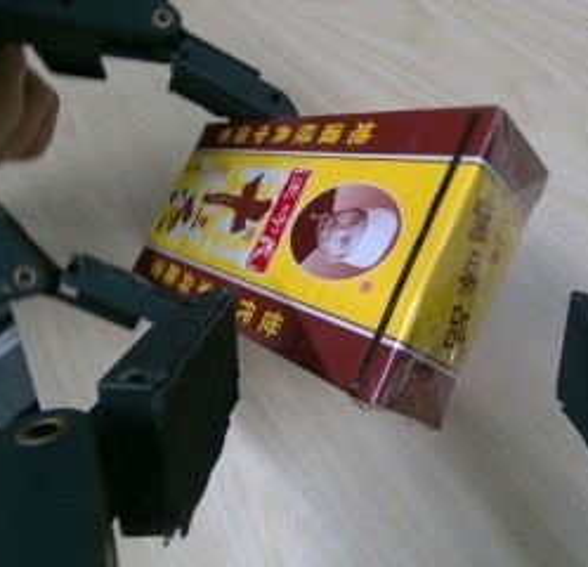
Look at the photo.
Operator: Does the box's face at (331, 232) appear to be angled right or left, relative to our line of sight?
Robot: Left.
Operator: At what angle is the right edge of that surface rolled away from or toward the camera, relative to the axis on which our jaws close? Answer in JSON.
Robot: {"direction": "toward", "degrees": 39}
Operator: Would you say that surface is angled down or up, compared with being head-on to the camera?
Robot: Up.
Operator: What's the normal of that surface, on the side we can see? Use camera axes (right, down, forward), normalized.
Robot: [-0.69, -0.36, -0.63]
